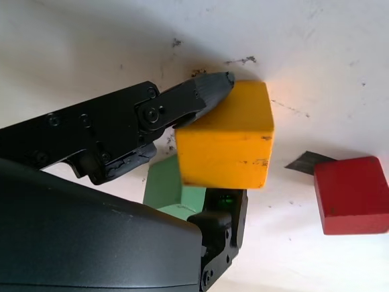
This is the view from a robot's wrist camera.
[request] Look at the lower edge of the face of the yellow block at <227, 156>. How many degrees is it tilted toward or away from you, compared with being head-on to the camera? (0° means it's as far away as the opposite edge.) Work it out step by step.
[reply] Normal (right, down, forward): (-0.07, 0.64, -0.77)
Result: 42° away.
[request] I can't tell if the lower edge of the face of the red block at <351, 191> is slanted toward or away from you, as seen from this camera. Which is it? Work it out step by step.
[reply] Normal (right, down, forward): (-0.37, -0.58, -0.73)
Result: Toward.
